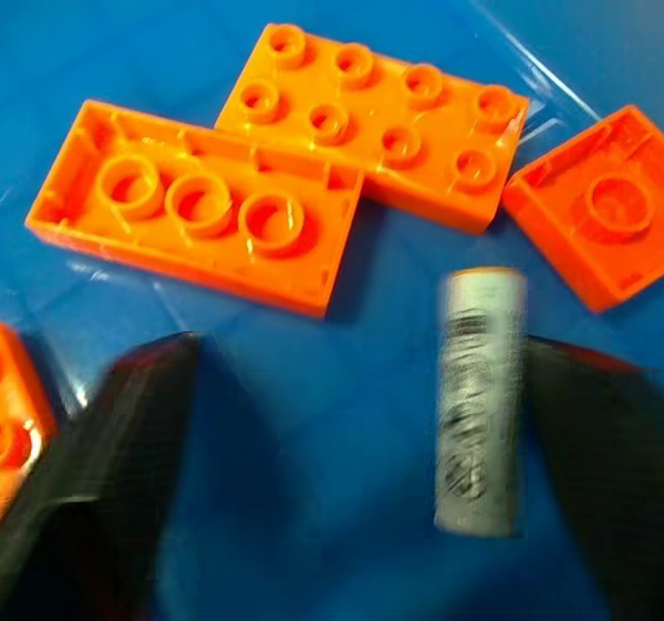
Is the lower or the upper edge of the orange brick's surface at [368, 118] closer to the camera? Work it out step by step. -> Normal (right, down, forward): x=0.11, y=-0.30, z=-0.95
Result: Lower.
